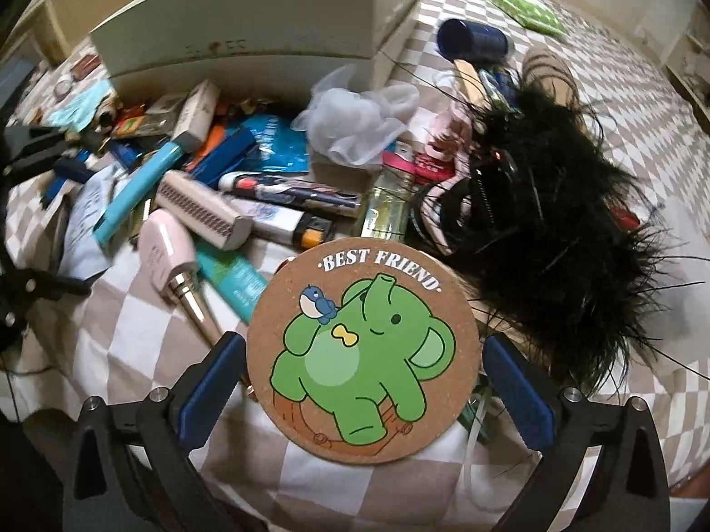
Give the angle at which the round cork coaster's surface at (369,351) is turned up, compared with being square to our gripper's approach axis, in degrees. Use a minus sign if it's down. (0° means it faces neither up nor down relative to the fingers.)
31
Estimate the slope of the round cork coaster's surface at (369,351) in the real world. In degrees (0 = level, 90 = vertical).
6 degrees
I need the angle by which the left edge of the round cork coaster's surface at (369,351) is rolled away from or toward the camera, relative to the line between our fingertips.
1 degree away
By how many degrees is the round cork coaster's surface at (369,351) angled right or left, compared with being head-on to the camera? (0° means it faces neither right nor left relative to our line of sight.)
1 degree left
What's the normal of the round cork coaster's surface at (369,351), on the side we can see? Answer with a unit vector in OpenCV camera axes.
(-0.06, -0.24, -0.97)
